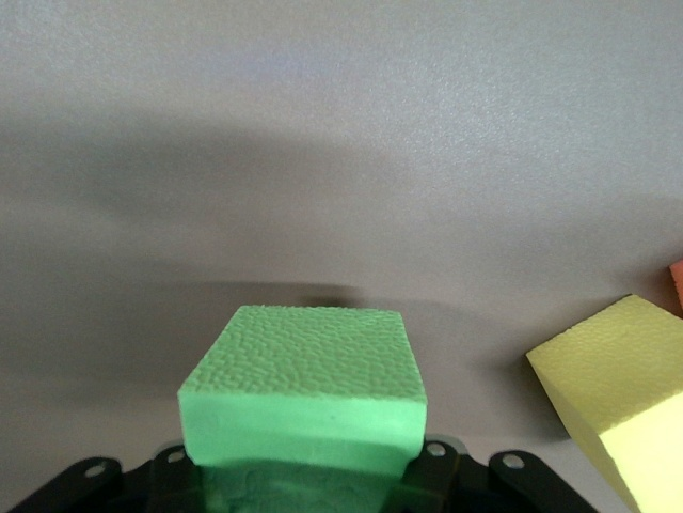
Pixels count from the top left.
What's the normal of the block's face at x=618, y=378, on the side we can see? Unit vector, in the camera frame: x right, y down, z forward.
x=-0.57, y=-0.76, z=-0.33

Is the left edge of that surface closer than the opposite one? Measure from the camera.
No.

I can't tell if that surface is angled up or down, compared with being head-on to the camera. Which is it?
Up.

